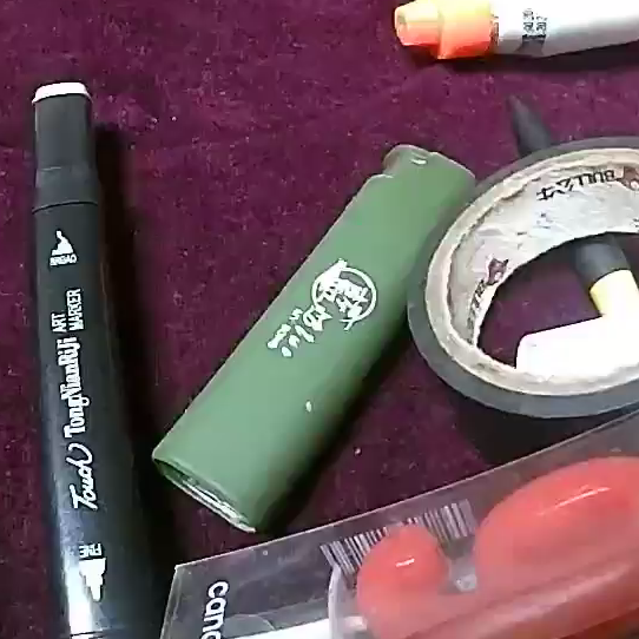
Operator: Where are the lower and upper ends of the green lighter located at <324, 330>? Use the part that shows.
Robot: <210, 510> and <431, 146>
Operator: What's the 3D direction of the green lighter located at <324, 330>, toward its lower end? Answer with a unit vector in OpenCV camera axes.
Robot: [-0.47, 0.76, -0.45]
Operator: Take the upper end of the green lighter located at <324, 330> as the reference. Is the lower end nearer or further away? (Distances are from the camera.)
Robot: nearer
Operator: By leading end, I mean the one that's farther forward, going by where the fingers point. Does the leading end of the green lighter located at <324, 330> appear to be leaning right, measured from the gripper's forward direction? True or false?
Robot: true
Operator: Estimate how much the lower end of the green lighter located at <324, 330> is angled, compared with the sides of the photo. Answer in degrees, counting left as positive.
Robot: 31
